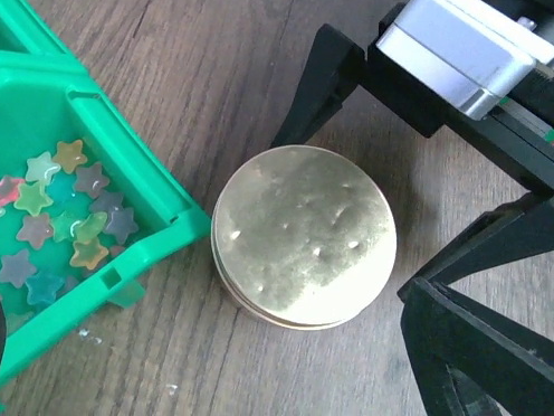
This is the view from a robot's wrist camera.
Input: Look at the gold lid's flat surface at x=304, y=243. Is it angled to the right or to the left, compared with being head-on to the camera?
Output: right
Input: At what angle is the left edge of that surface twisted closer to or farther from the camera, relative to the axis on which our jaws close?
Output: 1 degree closer
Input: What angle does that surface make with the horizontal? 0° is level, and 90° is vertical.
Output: 2 degrees
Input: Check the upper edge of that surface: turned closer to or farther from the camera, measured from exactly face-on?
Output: farther
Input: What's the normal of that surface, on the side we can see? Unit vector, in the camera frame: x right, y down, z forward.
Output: [0.17, -0.30, -0.94]
